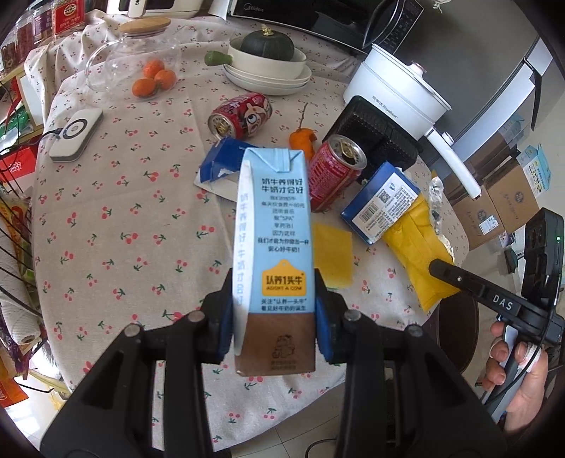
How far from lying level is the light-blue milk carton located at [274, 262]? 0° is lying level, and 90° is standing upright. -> 8 degrees
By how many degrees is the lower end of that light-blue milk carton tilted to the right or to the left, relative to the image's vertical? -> 0 degrees
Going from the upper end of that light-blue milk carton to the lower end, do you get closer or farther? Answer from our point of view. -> closer
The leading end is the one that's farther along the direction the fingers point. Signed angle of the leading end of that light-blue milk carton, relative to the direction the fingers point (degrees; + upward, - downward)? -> 56
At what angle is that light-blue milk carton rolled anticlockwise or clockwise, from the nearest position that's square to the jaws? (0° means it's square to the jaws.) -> 0 degrees
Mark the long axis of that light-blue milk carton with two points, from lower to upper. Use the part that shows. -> [275, 376] and [273, 147]
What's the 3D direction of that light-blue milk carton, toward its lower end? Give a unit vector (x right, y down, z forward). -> x=0.02, y=0.96, z=-0.29
